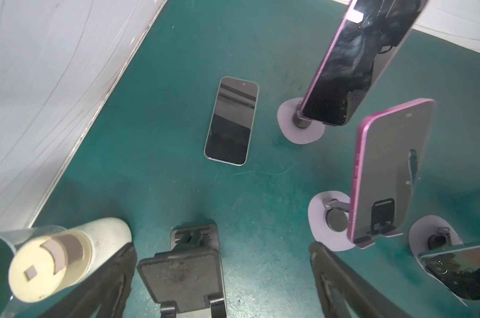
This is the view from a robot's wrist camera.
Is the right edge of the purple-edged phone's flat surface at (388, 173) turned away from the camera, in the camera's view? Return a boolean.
true
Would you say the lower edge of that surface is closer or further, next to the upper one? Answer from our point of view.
further
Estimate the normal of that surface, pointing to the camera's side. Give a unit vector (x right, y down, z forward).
[0.29, 0.42, -0.86]
